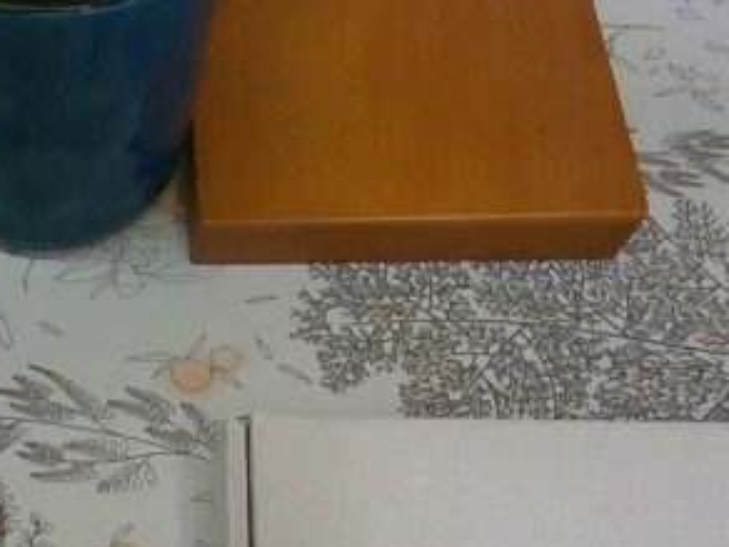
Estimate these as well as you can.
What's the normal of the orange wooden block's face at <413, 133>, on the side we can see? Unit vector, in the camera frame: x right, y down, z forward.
x=0.26, y=-0.60, z=-0.76
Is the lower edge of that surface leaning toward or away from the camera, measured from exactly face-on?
Toward.
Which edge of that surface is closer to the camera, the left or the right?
Left.
